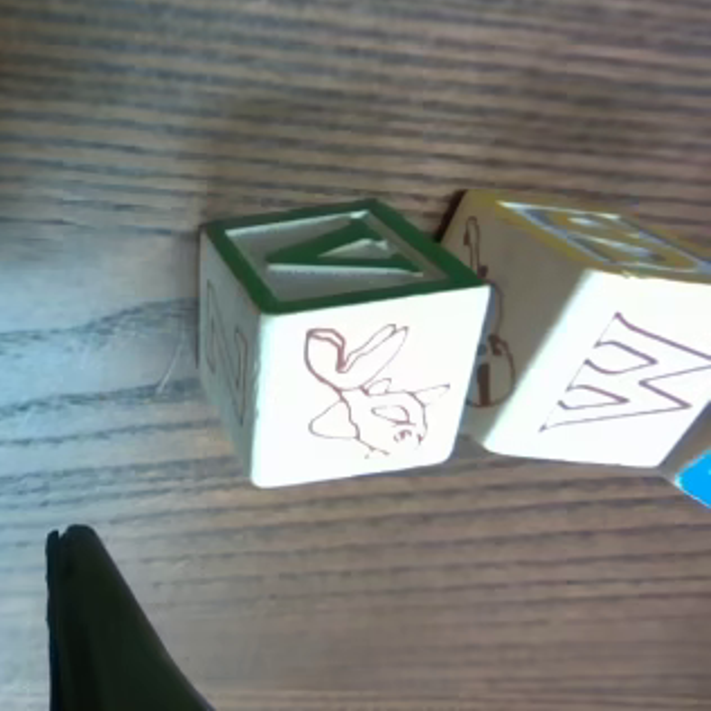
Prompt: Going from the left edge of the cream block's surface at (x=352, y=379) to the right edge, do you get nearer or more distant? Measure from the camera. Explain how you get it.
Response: Normal (right, down, forward): (0.41, 0.52, -0.75)
Result: More distant

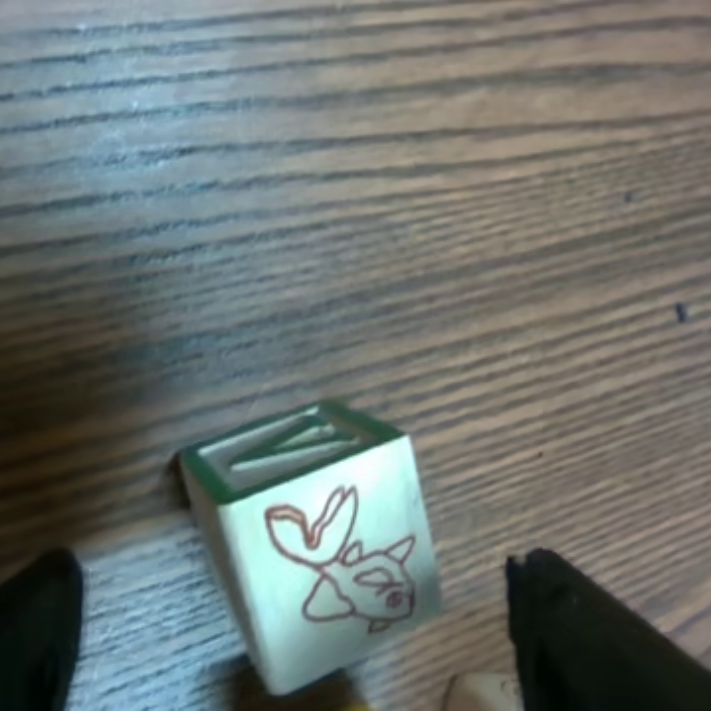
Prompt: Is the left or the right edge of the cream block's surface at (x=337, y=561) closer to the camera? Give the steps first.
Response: Normal (right, down, forward): (0.42, 0.12, -0.90)
Result: The left edge

